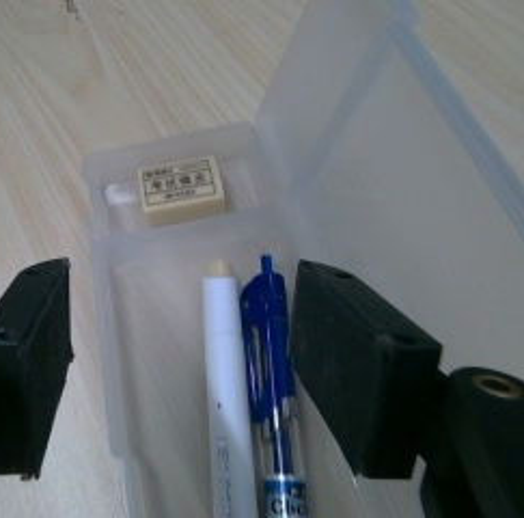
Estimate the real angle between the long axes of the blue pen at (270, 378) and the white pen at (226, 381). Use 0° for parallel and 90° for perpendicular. 2°
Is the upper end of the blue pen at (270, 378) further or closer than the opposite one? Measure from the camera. Further
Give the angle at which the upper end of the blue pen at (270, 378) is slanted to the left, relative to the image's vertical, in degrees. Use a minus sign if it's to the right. 5
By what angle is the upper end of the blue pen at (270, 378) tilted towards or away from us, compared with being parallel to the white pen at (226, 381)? 2° away
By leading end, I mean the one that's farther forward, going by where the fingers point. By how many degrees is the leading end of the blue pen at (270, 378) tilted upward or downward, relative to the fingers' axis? 43° up
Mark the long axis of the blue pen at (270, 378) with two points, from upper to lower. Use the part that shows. (259, 256) and (282, 517)
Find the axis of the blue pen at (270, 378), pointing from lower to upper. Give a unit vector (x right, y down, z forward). x=-0.08, y=-0.88, z=0.47
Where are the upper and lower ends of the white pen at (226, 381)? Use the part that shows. (218, 262) and (236, 517)
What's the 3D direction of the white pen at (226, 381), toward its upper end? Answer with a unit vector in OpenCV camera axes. x=-0.11, y=-0.89, z=0.45
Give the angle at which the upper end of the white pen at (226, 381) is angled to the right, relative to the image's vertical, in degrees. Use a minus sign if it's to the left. -4
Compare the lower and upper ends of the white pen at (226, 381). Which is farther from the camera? Upper
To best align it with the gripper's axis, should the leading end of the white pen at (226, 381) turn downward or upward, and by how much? Turn it 45° down
